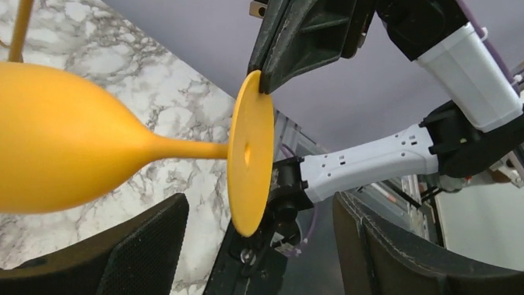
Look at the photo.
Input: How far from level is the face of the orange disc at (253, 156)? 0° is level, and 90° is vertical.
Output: 46°
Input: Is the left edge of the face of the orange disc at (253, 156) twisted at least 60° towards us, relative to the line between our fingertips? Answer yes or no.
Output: Yes
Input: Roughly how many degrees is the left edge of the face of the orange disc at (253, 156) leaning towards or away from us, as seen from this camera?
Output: 73° towards
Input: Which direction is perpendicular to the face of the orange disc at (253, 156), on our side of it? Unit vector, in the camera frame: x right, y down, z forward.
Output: (0.96, 0.04, -0.27)
